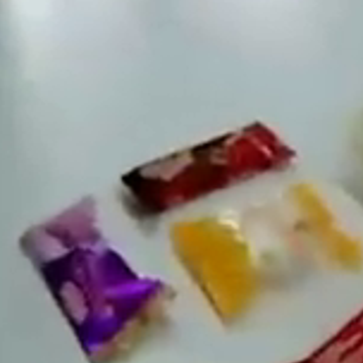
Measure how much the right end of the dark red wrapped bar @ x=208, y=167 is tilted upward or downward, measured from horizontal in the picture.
Up by 22°
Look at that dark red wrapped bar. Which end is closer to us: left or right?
Left
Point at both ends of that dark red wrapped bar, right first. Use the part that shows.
x=287, y=136 and x=128, y=198
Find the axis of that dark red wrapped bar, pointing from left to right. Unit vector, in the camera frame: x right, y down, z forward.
(0.86, -0.35, 0.37)
